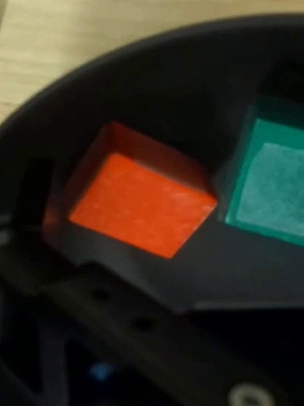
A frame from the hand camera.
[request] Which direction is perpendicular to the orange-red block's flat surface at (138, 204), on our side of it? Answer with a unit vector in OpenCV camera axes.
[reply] (-0.01, 0.57, -0.82)
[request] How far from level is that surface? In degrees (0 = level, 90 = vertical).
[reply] 10°
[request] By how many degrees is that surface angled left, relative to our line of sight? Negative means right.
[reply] 2
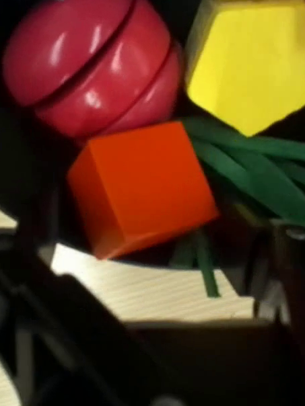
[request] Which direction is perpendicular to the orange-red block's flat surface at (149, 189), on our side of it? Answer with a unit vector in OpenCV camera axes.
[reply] (0.36, -0.27, -0.89)
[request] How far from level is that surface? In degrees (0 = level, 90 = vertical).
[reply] 42°
